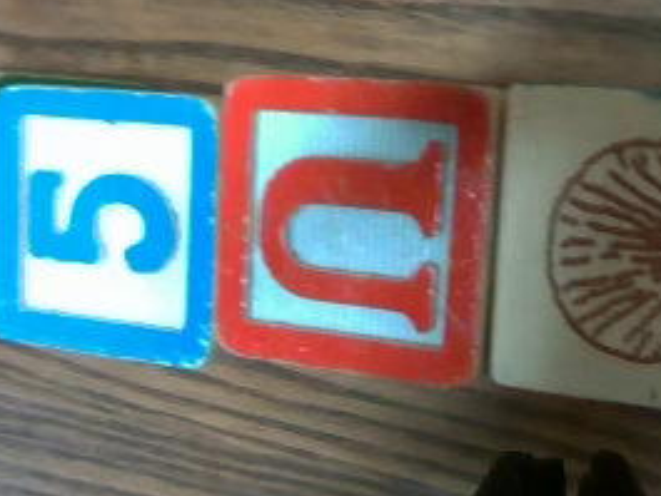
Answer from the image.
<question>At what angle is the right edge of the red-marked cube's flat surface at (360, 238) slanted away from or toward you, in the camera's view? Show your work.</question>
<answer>Normal (right, down, forward): x=-0.47, y=0.10, z=-0.88
Result: 26 deg toward me.</answer>
